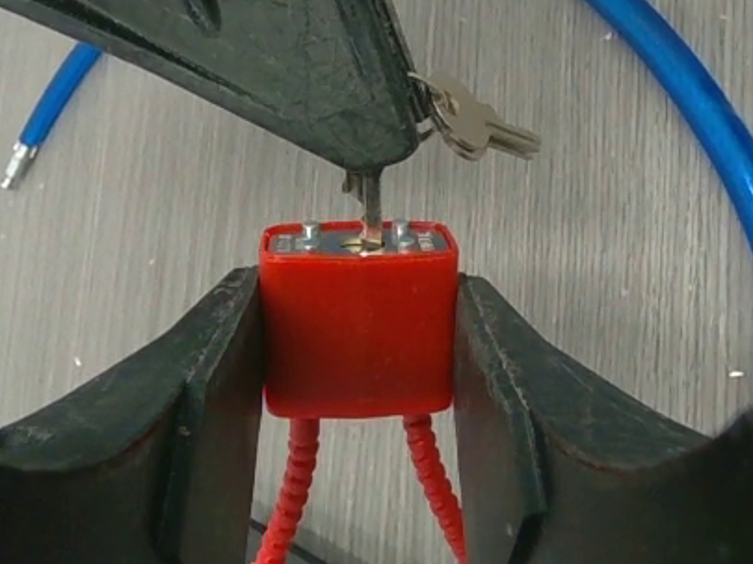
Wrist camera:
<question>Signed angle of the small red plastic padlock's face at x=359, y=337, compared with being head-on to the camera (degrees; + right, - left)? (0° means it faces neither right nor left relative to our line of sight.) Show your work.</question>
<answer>Normal (right, down, forward): (0.04, 0.33, -0.94)
Result: 1</answer>
